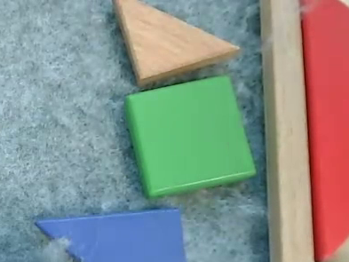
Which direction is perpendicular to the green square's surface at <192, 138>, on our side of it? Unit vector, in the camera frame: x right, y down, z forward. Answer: (0.20, -0.32, -0.92)
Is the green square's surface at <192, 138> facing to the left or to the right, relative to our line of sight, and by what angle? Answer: 15° right
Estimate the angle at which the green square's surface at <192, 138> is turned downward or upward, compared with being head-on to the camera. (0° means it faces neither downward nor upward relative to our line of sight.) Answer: 18° up
